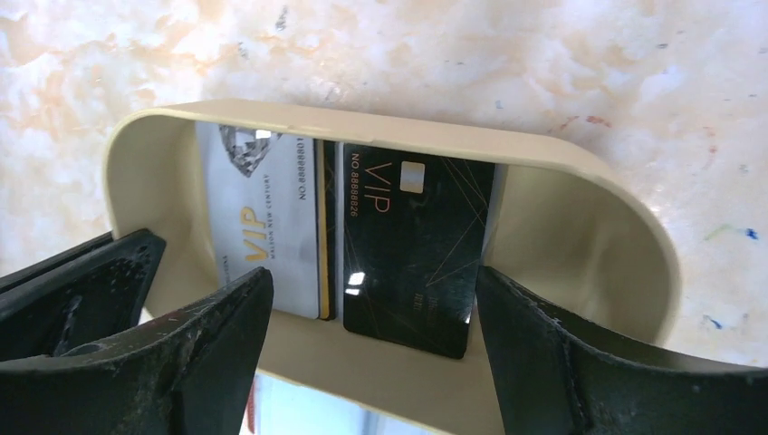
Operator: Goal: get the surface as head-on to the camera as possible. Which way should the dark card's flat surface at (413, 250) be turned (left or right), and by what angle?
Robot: Turn it 15 degrees right.
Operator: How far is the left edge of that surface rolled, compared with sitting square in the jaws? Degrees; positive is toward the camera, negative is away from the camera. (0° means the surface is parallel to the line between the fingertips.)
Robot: -18
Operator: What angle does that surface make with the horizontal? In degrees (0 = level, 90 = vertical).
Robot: 7 degrees.
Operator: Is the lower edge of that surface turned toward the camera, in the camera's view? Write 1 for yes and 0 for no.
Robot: 0
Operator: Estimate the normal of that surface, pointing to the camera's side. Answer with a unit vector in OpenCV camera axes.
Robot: x=-0.30, y=0.33, z=-0.89
